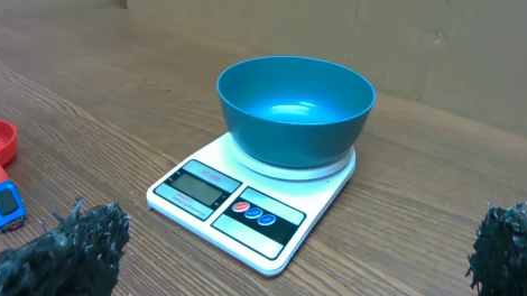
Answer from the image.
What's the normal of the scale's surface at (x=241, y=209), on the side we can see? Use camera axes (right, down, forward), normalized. [-0.02, -0.77, -0.64]
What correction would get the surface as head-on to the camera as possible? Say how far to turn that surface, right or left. Turn it right by 5°
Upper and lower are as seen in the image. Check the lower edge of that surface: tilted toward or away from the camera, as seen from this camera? Toward
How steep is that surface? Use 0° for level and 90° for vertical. 7°
